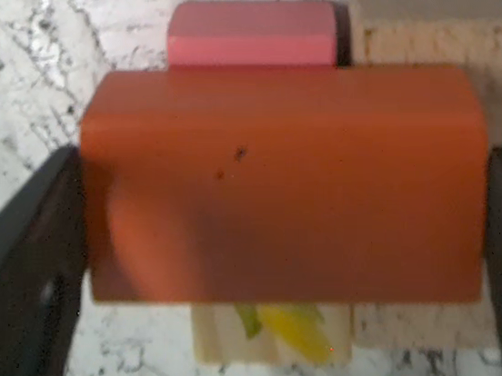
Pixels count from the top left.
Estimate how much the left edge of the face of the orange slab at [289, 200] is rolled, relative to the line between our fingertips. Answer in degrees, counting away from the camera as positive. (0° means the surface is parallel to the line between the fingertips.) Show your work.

Normal (right, down, forward): [-0.06, 0.61, -0.79]
Line between the fingertips: [1.00, 0.01, -0.05]
Result: 1

